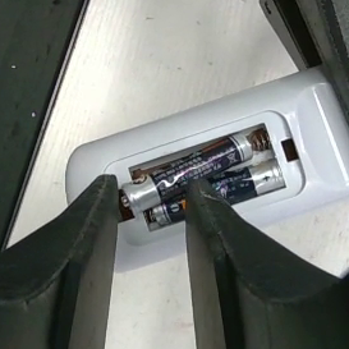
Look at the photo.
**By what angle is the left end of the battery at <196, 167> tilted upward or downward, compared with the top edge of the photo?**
down by 25 deg

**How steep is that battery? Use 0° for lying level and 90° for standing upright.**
4 deg

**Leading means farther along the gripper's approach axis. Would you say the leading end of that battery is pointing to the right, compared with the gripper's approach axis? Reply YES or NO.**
YES

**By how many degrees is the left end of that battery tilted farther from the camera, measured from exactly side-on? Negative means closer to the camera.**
-3

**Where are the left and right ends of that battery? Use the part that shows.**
<126, 200> and <267, 134>

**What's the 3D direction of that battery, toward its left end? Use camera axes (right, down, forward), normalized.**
x=-0.91, y=0.42, z=0.00

